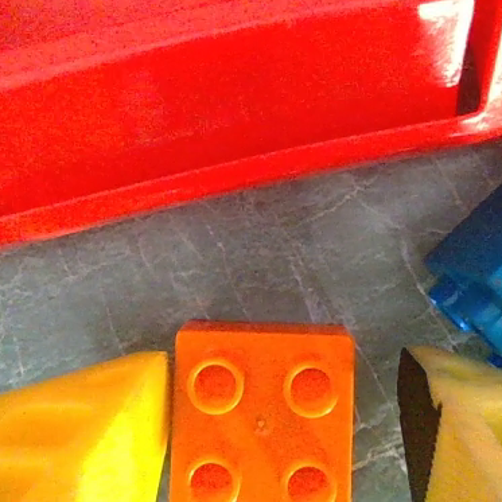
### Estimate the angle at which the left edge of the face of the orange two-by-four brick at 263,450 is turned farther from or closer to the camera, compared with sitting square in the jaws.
0°

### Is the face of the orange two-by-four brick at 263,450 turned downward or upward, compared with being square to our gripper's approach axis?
Upward

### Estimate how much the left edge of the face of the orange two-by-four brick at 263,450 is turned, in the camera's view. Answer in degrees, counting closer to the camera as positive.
-3

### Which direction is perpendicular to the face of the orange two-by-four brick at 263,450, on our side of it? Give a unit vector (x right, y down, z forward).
(-0.07, 0.03, -1.00)

